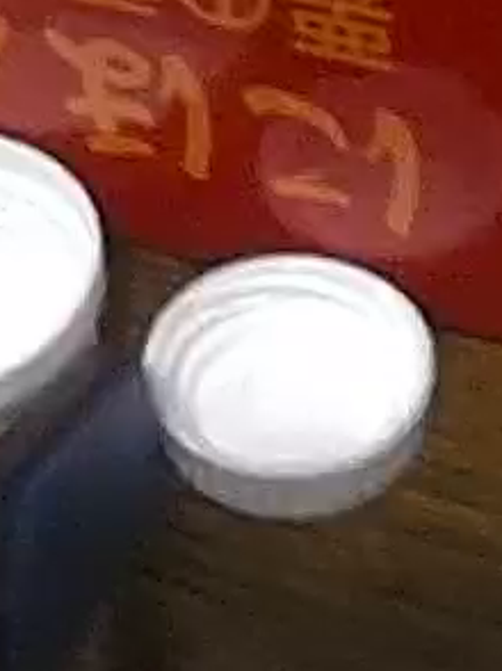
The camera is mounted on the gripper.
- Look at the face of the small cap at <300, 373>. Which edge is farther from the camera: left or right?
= Left
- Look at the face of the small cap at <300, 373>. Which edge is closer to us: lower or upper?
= Lower
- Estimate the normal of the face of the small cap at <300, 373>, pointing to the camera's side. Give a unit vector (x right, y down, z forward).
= x=-0.14, y=-0.62, z=-0.78
